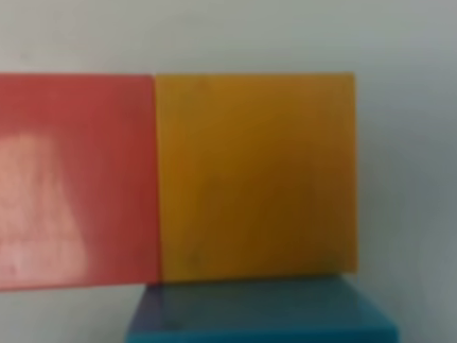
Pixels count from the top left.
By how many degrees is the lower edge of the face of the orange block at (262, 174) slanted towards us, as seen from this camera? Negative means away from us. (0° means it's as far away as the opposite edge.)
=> 1
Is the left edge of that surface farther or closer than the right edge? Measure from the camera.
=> Closer.
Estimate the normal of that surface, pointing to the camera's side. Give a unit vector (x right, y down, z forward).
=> x=0.14, y=-0.03, z=-0.99
